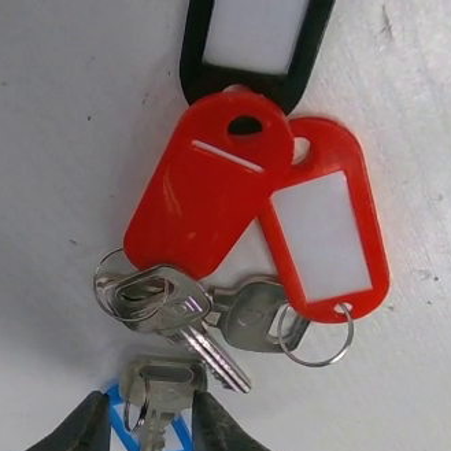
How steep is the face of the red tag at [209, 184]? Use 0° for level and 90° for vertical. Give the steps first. Normal (right, down, forward): x=0.00, y=0.64, z=-0.77
Up: x=-0.01, y=0.57, z=-0.82
Result: 5 degrees
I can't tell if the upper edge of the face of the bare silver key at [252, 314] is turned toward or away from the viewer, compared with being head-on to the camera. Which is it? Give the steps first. Normal (right, down, forward): x=-0.04, y=0.57, z=-0.82
Result: toward
